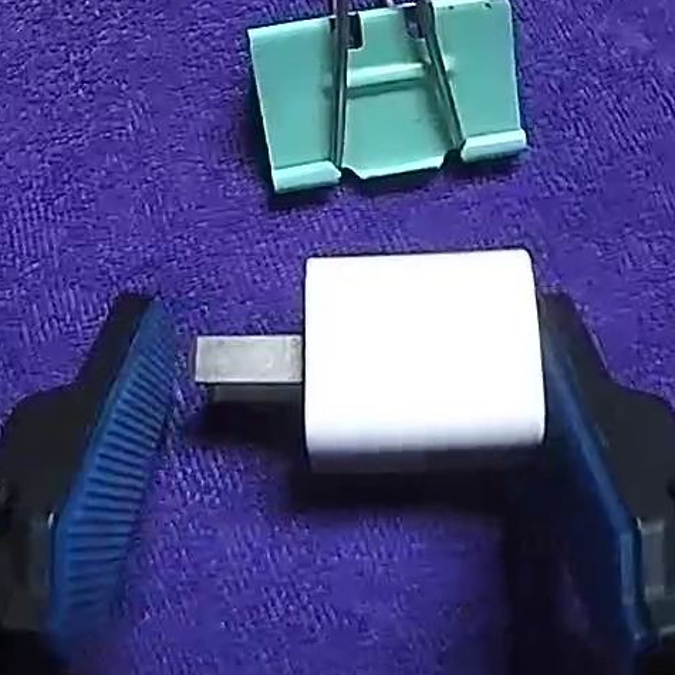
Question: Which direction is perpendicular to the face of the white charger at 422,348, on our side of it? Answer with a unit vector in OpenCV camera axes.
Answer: [-0.09, -0.34, -0.94]

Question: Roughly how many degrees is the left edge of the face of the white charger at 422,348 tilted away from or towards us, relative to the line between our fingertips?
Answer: 5° away

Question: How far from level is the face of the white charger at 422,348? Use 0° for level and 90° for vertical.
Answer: 3°

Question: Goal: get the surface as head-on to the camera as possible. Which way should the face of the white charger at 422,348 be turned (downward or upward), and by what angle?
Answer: turn it 19° down

